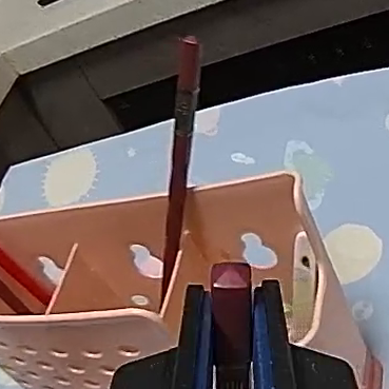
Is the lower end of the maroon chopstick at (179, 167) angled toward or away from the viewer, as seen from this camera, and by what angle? away by 34 deg
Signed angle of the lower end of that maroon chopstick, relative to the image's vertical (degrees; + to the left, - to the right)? 6
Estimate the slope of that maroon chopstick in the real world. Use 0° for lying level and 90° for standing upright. 59 deg
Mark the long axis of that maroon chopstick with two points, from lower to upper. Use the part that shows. (167, 298) and (192, 36)
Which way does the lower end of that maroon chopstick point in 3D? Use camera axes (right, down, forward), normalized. [-0.09, 0.82, 0.56]
